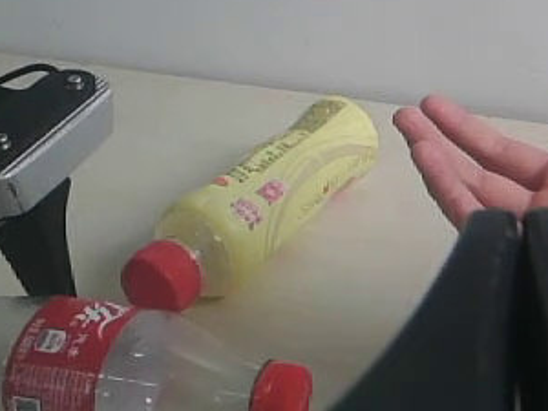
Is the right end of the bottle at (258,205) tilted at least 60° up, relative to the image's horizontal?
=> No.
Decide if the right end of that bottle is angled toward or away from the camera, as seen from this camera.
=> Away.
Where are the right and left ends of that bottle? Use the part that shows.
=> (369,117) and (133,304)
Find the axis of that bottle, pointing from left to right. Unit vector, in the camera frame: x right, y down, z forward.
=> (0.59, -0.48, 0.65)
